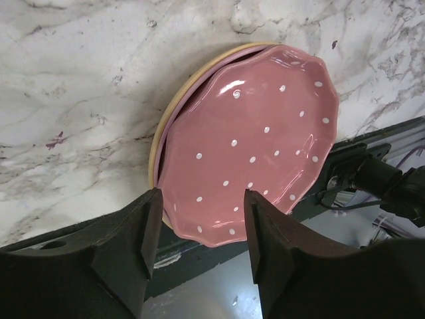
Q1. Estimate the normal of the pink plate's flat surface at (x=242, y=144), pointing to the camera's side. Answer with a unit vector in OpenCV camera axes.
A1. [0.50, 0.47, -0.73]

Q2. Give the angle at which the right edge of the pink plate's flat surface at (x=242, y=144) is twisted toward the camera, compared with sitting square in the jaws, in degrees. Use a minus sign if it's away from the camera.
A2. -30

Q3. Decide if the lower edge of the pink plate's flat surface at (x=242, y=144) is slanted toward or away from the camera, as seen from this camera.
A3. Away

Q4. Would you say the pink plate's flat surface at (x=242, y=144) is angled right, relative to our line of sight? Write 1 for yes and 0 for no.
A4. 1

